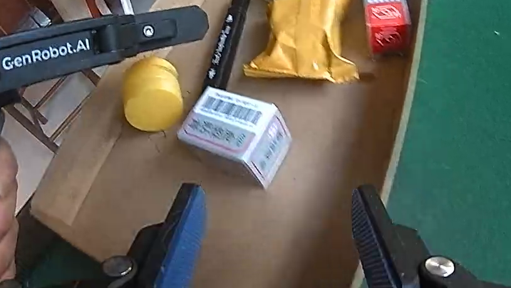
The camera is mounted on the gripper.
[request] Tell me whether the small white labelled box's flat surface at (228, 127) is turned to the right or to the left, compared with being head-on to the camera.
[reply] To the left
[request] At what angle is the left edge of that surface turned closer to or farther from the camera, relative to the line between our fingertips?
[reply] 18° farther from the camera
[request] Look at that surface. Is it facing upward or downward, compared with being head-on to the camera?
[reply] Upward
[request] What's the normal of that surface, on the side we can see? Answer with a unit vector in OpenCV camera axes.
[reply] x=-0.35, y=-0.43, z=-0.83
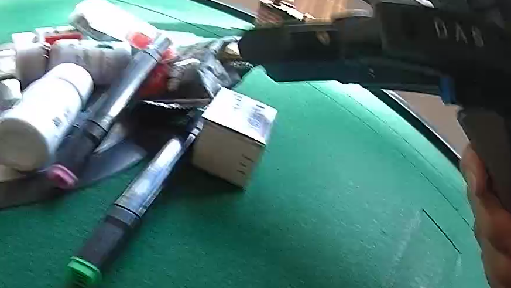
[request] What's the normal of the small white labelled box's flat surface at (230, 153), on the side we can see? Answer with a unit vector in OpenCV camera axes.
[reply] x=-0.25, y=0.45, z=-0.86
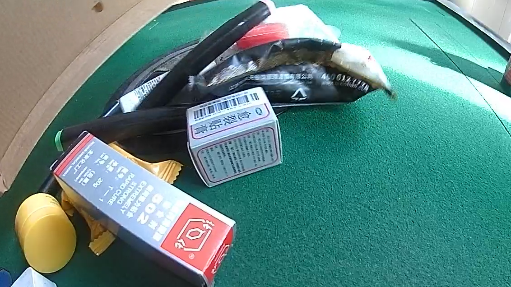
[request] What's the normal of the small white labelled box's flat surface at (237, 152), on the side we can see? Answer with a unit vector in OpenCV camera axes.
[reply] x=0.20, y=0.55, z=-0.81
